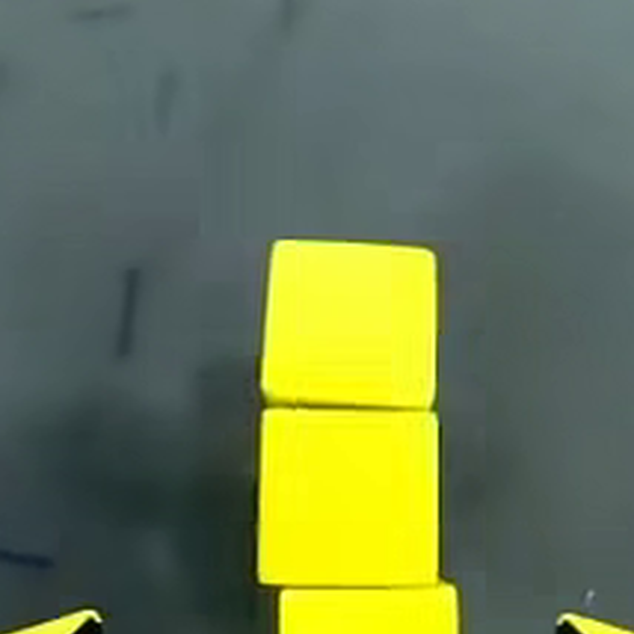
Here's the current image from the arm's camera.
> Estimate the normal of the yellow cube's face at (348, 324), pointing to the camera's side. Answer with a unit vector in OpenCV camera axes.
x=0.01, y=-0.31, z=-0.95
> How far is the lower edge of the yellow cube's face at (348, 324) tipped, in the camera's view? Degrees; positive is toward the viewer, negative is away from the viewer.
17
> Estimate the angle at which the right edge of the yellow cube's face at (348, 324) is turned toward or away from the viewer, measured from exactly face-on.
3 deg away
